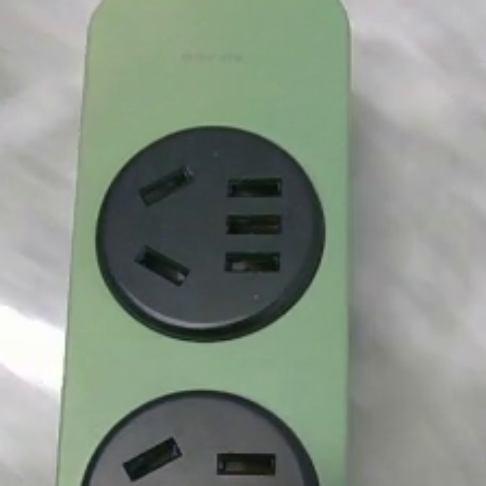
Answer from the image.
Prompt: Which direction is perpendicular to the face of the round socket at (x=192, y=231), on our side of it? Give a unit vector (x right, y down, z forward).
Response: x=-0.02, y=-0.44, z=-0.90

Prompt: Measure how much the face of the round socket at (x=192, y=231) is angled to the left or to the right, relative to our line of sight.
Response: left by 5 degrees

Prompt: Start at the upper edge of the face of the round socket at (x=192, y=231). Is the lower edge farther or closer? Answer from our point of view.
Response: closer

